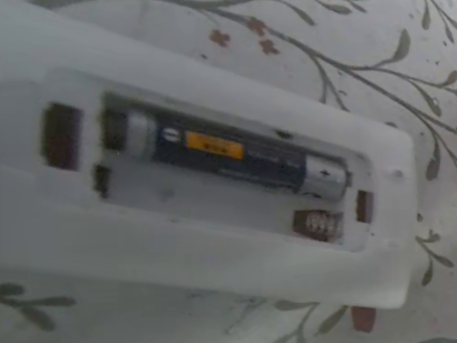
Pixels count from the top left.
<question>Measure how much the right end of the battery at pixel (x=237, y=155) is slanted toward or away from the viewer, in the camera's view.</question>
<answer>14° away from the viewer</answer>
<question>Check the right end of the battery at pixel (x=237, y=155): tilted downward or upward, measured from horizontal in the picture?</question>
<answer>Downward</answer>
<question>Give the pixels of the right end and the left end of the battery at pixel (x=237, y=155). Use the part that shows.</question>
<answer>(x=349, y=184) and (x=102, y=121)</answer>
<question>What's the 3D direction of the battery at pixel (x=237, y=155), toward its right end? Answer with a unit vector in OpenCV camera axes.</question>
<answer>(0.95, 0.18, 0.24)</answer>
